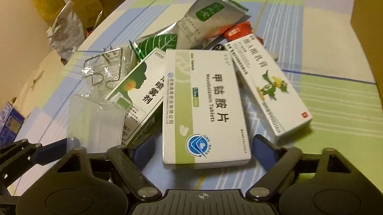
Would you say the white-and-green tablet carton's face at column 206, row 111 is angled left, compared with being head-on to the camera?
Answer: no
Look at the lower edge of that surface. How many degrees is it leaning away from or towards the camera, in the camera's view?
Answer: towards by 30 degrees
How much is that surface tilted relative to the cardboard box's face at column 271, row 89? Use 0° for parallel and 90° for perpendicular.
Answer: 24 degrees
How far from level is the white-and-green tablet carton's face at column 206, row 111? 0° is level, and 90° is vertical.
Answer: 23 degrees
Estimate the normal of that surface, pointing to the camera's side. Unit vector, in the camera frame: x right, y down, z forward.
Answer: [0.12, -0.51, -0.85]
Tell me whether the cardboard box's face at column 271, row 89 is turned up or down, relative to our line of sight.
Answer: up
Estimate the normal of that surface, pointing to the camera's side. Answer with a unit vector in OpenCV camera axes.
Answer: [-0.29, -0.47, -0.83]
